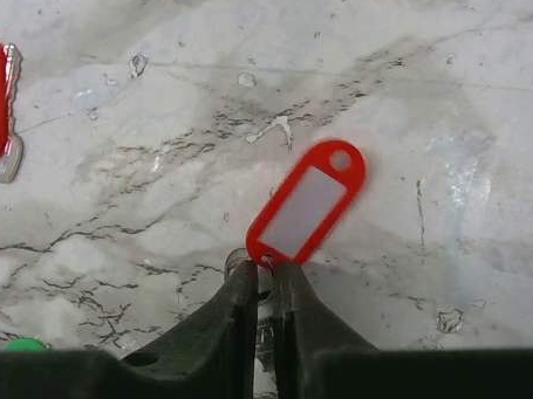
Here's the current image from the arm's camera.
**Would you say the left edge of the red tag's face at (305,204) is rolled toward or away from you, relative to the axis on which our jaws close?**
Away from me

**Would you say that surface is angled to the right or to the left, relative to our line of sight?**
To the left

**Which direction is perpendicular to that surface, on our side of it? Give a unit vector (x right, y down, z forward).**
[-0.23, -0.03, -0.97]

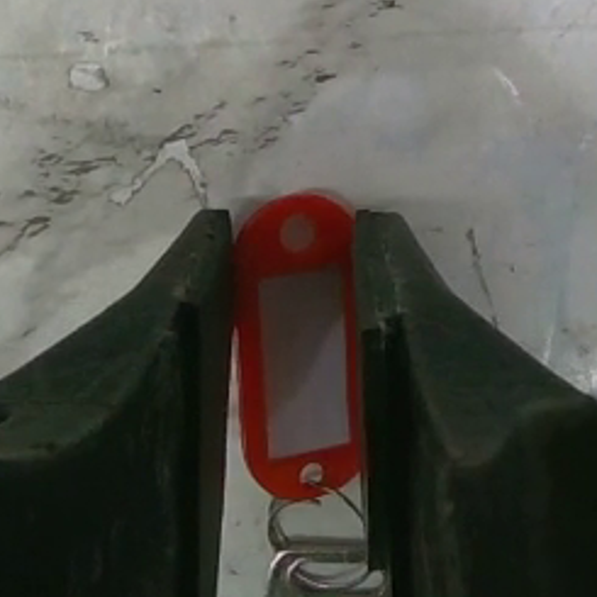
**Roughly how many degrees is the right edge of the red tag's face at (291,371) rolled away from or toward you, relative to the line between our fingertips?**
Toward me by 6 degrees

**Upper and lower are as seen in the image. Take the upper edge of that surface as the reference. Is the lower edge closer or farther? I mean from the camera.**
Farther

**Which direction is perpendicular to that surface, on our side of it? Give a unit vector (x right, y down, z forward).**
[-0.12, 0.26, -0.96]

